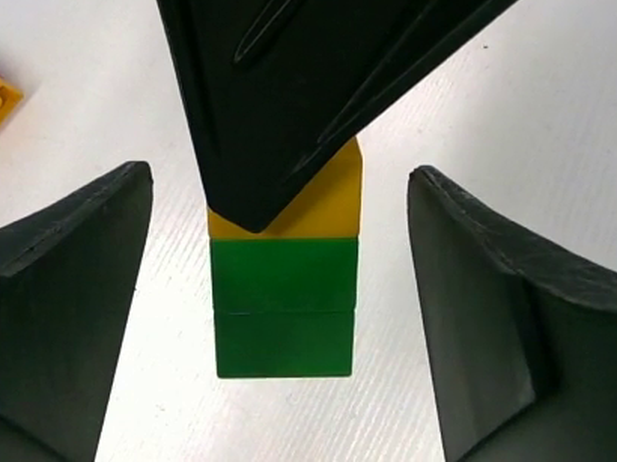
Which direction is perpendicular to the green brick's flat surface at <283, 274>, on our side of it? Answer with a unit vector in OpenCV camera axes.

[0.04, 0.53, -0.85]

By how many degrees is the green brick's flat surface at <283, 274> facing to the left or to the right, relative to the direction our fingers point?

2 degrees right

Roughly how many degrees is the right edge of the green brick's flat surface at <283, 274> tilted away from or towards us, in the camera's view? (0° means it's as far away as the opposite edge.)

0 degrees

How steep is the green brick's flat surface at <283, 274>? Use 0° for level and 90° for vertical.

39 degrees

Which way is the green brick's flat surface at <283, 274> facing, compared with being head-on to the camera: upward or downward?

down

